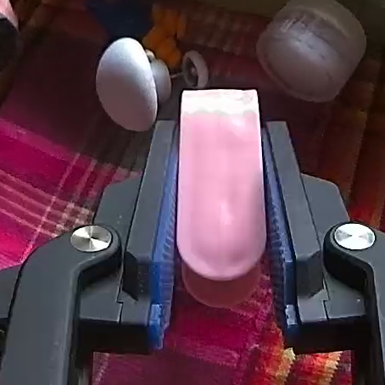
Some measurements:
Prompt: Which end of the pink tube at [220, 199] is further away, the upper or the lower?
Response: Upper

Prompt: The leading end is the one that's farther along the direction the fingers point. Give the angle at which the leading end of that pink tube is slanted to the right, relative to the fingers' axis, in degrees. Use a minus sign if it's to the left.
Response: -1

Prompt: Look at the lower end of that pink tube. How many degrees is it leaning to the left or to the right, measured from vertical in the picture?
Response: Right by 2 degrees

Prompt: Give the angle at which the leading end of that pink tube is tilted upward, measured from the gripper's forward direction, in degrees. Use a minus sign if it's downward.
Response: 36

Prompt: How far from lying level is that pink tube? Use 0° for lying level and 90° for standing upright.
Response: 1 degree

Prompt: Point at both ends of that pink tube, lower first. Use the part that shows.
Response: [222, 307] and [217, 90]

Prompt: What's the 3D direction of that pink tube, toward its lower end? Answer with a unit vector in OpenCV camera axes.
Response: x=0.00, y=0.95, z=-0.32

